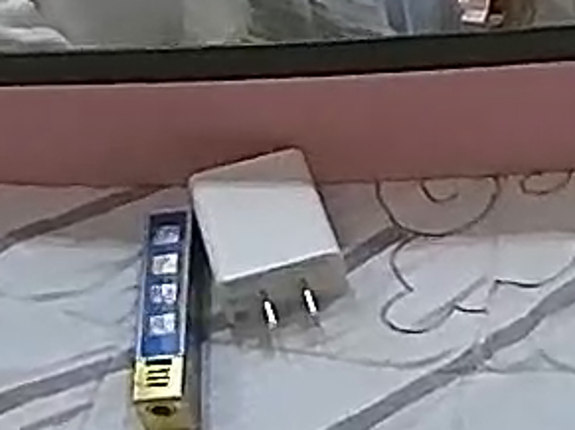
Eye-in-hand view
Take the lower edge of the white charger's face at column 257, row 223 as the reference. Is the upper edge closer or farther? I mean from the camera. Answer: Farther
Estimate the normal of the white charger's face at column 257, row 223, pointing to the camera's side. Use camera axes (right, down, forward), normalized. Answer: [-0.11, -0.67, -0.73]
